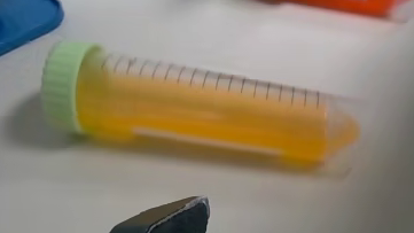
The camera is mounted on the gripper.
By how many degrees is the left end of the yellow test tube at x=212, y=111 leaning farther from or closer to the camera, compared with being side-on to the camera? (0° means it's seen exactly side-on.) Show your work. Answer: Ends: left x=41, y=84; right x=358, y=133
Axis, right to left (right, down, forward): (-0.98, -0.14, 0.12)
Result: farther by 7°
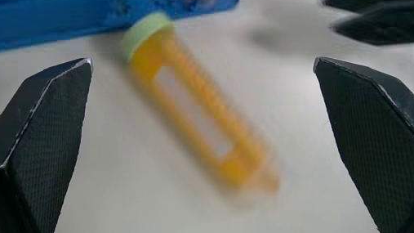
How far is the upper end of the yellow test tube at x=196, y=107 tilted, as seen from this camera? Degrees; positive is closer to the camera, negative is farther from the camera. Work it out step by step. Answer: Ends: upper x=131, y=27; lower x=269, y=196
Axis, lower to upper (right, down, forward): (-0.64, -0.77, 0.03)
Result: -5
